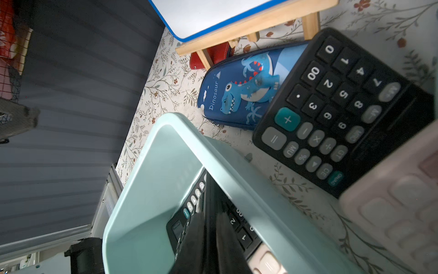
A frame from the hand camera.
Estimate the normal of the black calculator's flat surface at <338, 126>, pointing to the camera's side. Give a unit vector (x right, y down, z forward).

x=-0.04, y=0.23, z=-0.97

